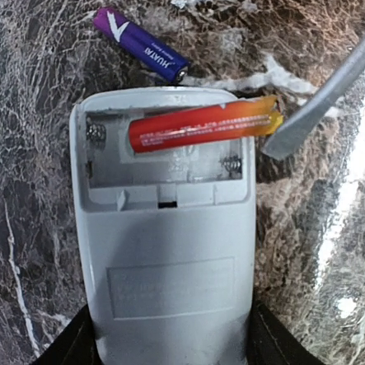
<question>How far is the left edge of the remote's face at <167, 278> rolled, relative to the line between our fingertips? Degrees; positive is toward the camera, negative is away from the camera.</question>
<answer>5</answer>
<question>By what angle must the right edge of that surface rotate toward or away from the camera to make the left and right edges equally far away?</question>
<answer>turn it 5 degrees toward the camera</answer>
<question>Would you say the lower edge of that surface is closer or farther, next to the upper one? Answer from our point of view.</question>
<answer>farther</answer>
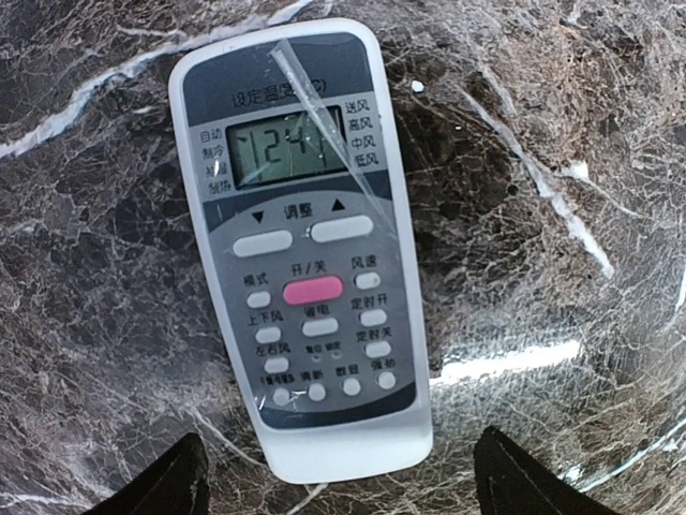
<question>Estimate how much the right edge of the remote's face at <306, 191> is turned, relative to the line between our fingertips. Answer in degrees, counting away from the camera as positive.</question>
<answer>1</answer>
